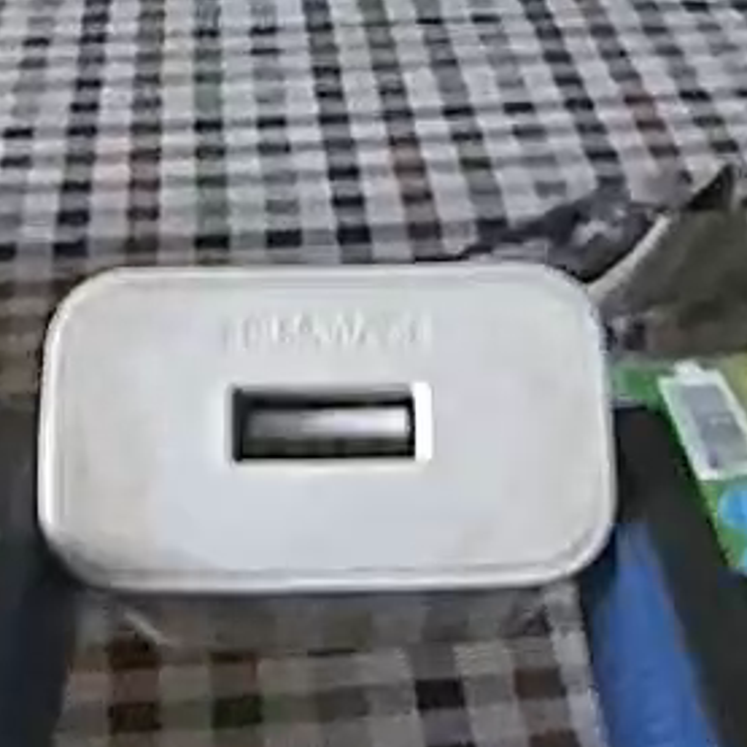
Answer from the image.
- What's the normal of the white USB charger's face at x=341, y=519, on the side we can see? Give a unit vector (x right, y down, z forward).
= x=0.03, y=-0.28, z=-0.96
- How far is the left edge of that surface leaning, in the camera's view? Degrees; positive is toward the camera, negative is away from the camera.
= 1
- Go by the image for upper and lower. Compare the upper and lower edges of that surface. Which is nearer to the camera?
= lower
